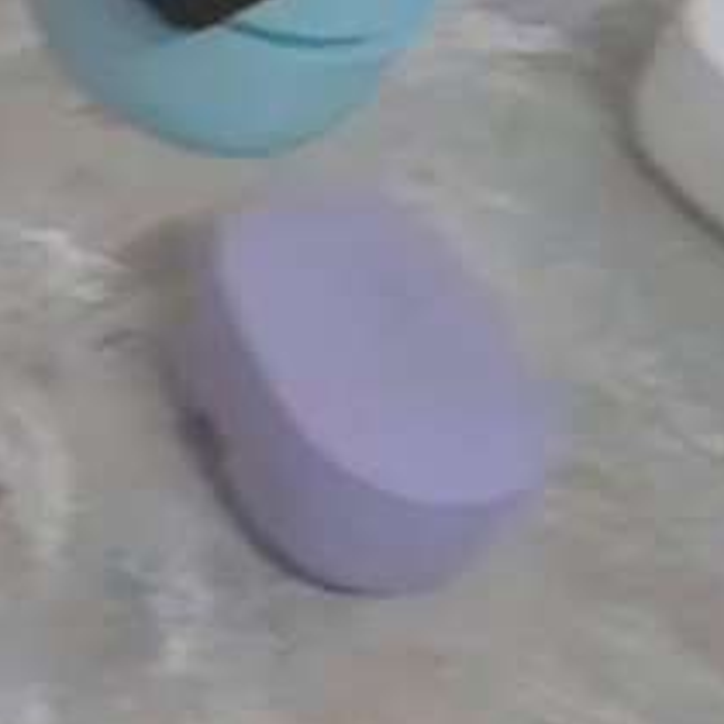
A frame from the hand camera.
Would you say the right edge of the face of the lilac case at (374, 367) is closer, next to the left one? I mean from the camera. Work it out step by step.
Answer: Normal (right, down, forward): (0.34, -0.66, -0.67)
Result: no
